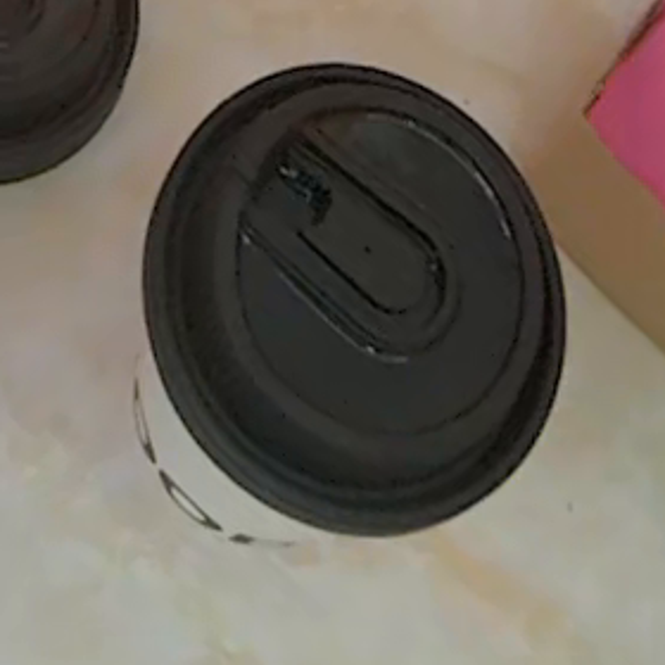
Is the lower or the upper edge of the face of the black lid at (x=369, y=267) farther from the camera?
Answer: the upper edge
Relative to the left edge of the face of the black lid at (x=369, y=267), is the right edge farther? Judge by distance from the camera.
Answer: yes
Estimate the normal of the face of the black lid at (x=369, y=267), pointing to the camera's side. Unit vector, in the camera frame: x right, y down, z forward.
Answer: [0.27, -0.23, -0.93]
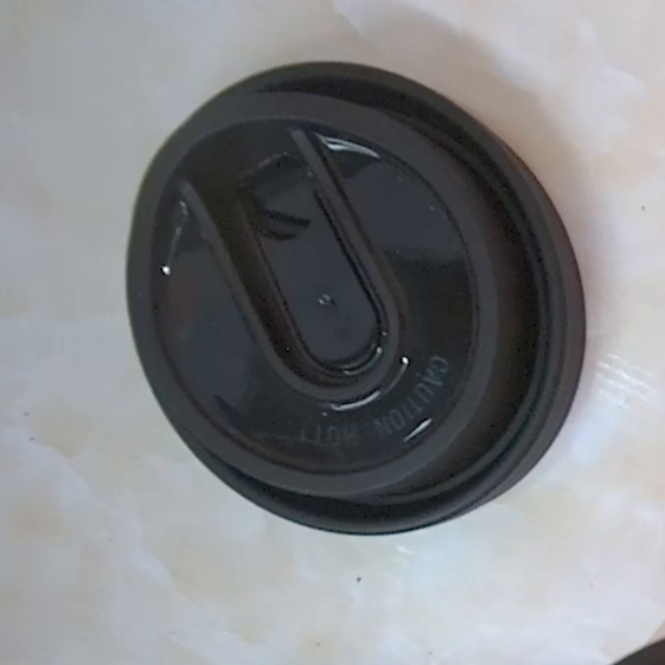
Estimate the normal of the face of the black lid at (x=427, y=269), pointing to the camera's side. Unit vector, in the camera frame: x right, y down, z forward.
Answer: [-0.48, -0.04, -0.88]
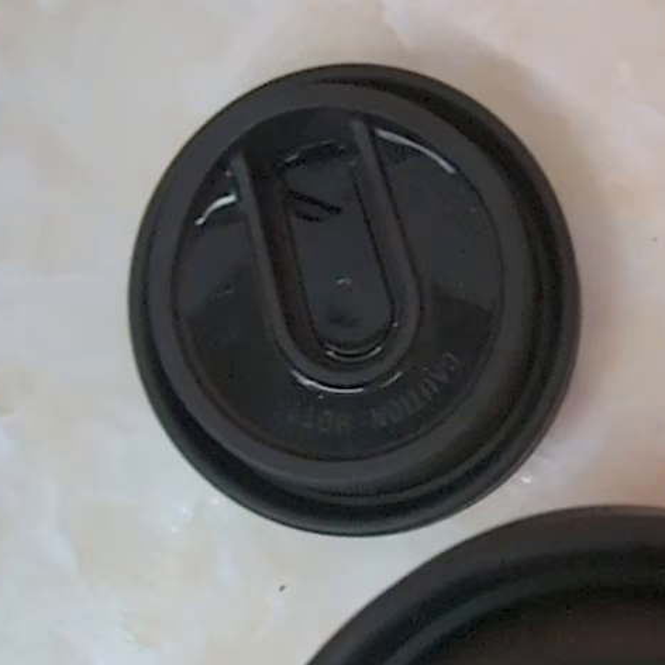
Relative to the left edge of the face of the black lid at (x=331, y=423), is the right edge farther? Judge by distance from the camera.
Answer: no
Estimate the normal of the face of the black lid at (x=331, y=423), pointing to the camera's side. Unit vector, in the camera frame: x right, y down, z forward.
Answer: [-0.27, -0.15, -0.95]
